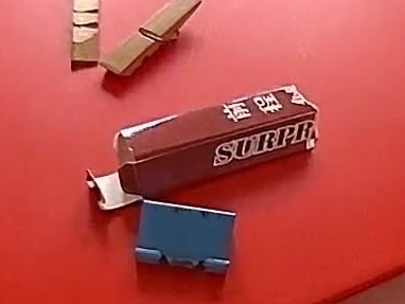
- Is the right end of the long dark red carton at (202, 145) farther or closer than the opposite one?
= Farther.
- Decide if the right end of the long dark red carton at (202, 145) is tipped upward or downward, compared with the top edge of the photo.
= Up.
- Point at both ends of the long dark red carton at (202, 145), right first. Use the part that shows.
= (316, 110) and (88, 183)
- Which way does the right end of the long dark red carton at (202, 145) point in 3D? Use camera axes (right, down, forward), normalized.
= (0.89, -0.29, 0.35)
